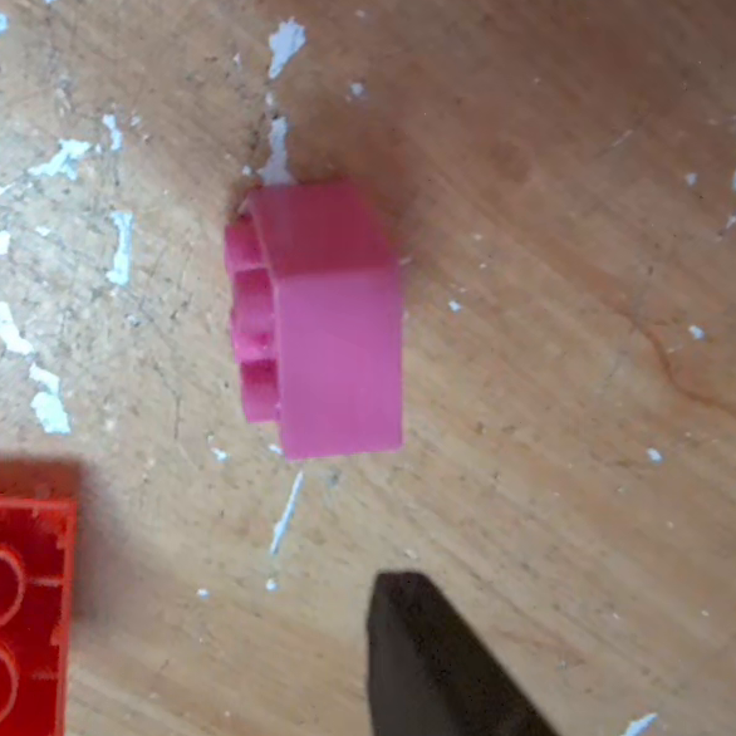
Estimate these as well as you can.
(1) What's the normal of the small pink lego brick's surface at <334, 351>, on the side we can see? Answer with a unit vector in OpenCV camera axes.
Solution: [0.24, 0.56, -0.79]
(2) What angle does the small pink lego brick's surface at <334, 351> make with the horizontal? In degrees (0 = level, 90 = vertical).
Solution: 1 degree
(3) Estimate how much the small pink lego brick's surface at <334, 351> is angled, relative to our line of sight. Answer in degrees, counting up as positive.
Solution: -34
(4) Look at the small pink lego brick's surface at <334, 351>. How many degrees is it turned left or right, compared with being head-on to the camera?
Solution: right by 14 degrees
